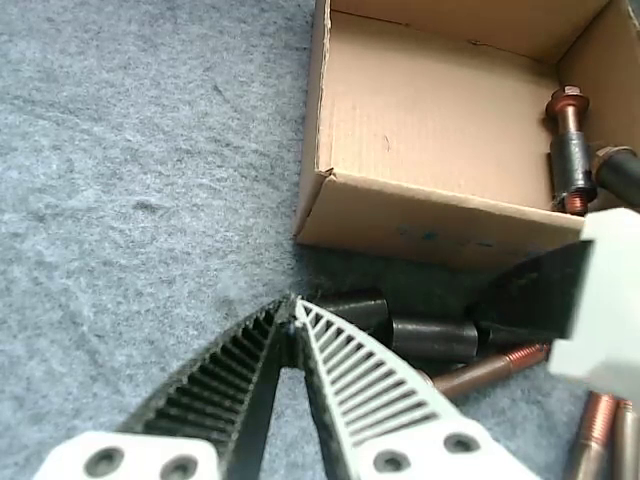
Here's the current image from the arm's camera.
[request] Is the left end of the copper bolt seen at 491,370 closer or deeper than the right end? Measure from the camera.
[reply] Closer.
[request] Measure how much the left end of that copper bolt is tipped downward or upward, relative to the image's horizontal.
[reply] 21° downward.
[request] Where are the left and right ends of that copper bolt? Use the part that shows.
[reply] 436,391 and 549,347
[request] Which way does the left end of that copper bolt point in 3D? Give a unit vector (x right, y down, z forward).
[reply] (-0.91, 0.19, -0.38)
